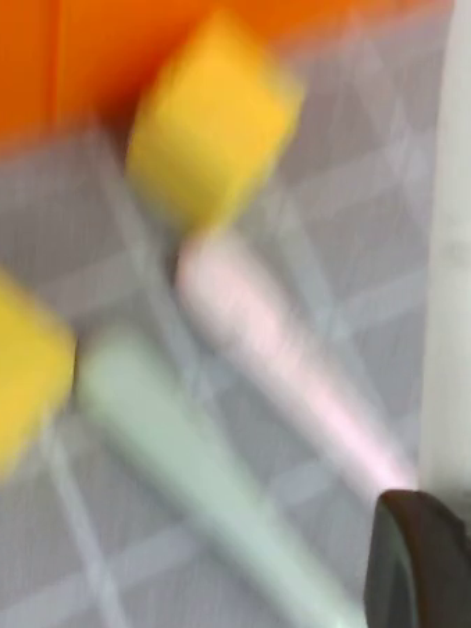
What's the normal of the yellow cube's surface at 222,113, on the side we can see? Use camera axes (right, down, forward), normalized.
[0.27, -0.25, -0.93]
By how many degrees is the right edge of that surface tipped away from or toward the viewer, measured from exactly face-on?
17° away from the viewer
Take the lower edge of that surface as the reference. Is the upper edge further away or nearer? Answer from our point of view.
further away
